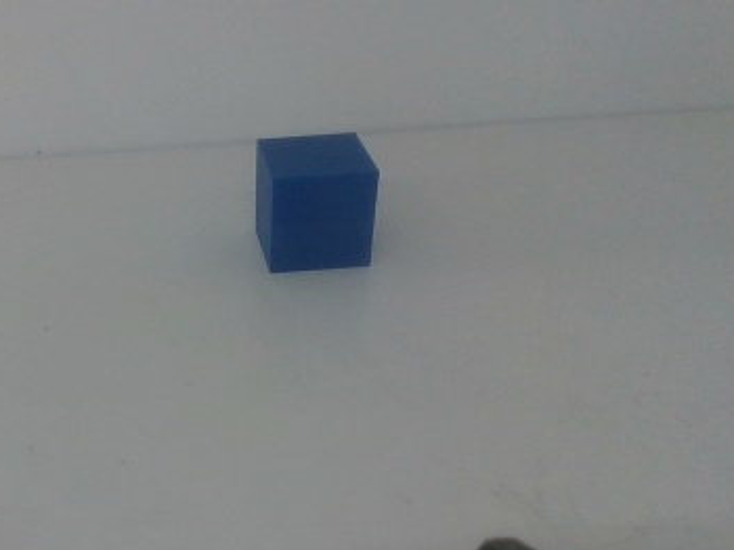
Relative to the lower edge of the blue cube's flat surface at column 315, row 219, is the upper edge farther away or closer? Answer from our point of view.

Closer

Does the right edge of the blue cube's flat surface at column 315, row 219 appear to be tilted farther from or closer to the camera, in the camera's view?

Farther

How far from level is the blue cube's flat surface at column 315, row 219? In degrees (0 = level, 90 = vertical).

82 degrees

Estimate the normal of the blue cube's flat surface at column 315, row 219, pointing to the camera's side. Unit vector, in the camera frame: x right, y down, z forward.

[0.22, 0.61, -0.76]

